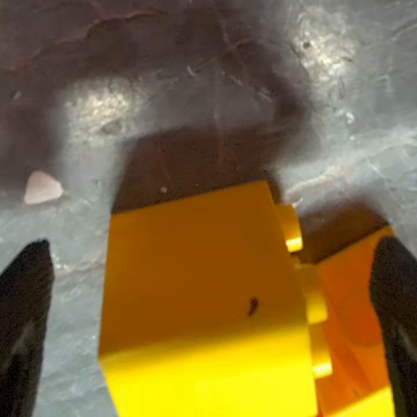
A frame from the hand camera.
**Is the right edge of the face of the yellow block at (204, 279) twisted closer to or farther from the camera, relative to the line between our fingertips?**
Closer to the camera.

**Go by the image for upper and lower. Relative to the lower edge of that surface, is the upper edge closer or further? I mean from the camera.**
Further.

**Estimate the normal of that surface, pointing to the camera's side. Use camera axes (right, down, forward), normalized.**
(-0.16, -0.65, -0.74)

